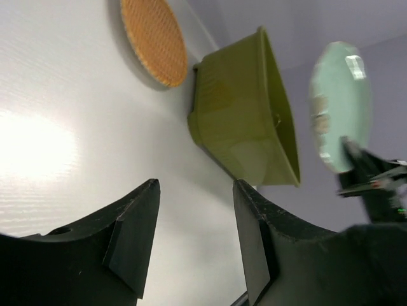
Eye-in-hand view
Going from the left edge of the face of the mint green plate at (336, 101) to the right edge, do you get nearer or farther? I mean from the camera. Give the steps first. Normal (right, down, forward): x=0.64, y=0.08, z=-0.77
Result: Farther.
